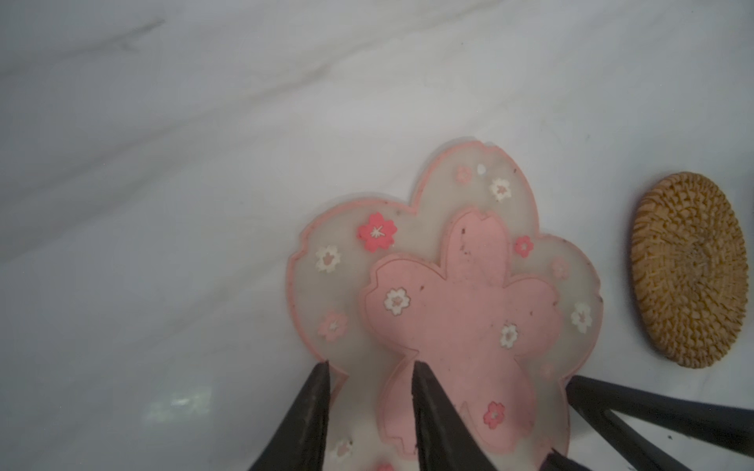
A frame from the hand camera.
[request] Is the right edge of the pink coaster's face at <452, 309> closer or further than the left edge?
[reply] Further.
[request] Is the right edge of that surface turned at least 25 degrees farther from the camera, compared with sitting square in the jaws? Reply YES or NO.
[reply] NO
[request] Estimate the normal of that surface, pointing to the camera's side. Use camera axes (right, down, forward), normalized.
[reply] (0.28, -0.04, -0.96)
